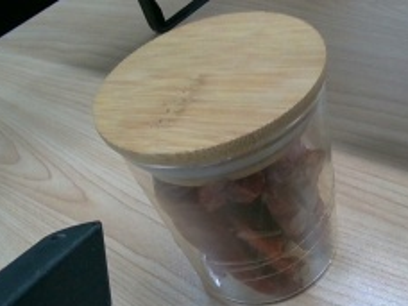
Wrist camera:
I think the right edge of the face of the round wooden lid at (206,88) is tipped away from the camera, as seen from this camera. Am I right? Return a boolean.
false
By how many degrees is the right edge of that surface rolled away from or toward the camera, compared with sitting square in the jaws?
toward by 13 degrees
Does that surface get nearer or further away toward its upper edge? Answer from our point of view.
further away
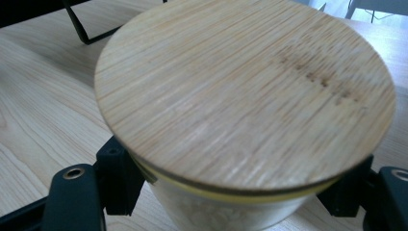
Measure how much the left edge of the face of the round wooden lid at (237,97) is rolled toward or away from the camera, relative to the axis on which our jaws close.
0 degrees
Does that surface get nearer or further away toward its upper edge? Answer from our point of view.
further away
